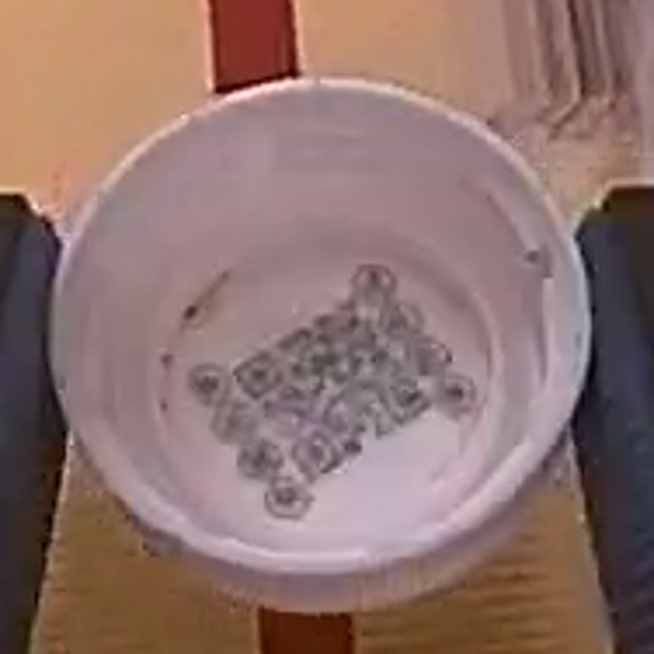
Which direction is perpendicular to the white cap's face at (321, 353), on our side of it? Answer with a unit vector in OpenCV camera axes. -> (-0.07, -0.05, -1.00)
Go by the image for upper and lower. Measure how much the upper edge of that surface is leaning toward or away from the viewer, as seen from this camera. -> 2 degrees away from the viewer
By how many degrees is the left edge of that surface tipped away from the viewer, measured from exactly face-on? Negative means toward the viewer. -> 4
